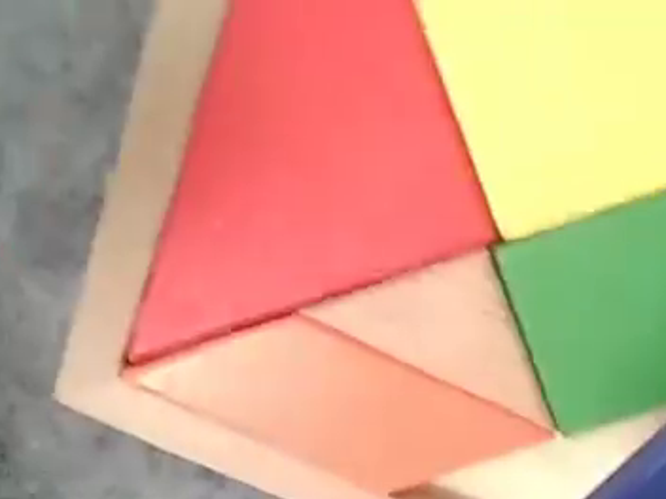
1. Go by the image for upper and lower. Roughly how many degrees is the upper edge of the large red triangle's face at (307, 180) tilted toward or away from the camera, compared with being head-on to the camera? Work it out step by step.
Normal (right, down, forward): (-0.33, 0.16, -0.93)
Result: 6° toward
